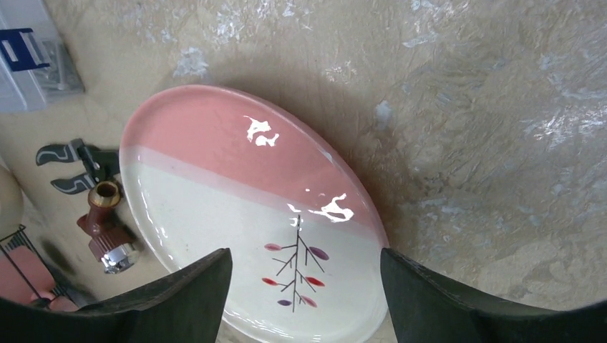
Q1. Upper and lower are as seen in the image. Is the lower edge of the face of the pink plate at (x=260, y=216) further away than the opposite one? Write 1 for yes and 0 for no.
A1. 1

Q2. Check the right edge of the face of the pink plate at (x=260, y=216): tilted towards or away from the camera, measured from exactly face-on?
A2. Towards.

